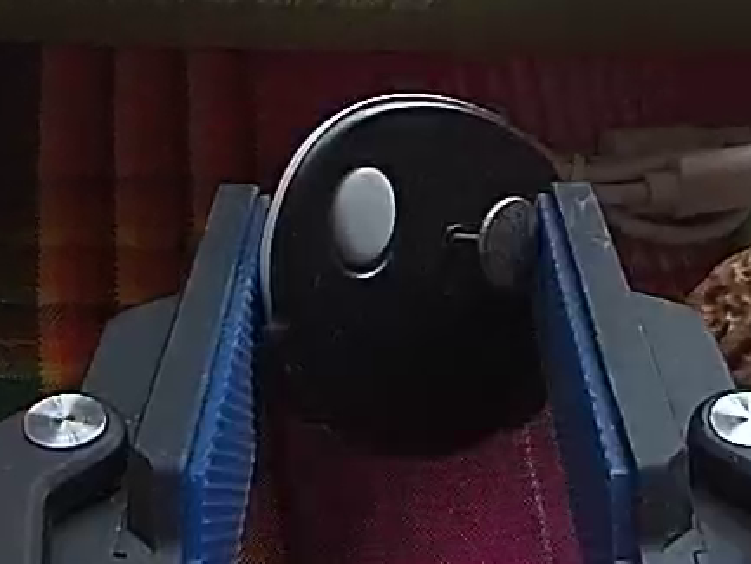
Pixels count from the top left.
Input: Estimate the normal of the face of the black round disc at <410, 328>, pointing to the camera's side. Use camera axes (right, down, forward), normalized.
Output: [0.31, 0.19, -0.93]
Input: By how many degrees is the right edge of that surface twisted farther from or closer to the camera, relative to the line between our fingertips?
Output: Farther from the camera by 18°.
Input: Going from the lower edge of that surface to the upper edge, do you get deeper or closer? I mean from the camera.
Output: Closer.
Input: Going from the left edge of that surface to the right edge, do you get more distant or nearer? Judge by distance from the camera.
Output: More distant.
